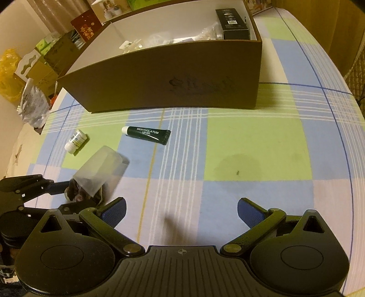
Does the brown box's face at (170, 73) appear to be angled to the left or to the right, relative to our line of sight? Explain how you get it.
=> Normal (right, down, forward): (-0.18, 0.91, -0.38)
Result: To the left.
